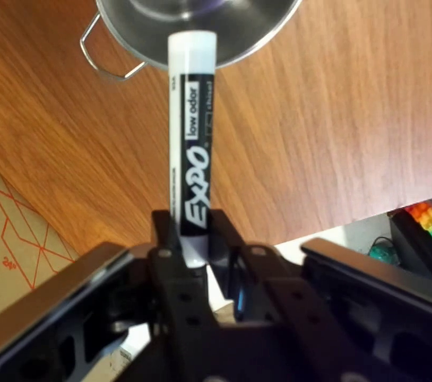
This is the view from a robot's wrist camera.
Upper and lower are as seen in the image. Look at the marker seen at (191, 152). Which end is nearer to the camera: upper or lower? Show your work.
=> Ends: upper (191, 30); lower (190, 267)
Axis, lower to upper (right, down, forward): [0.02, -0.97, -0.22]
Result: upper
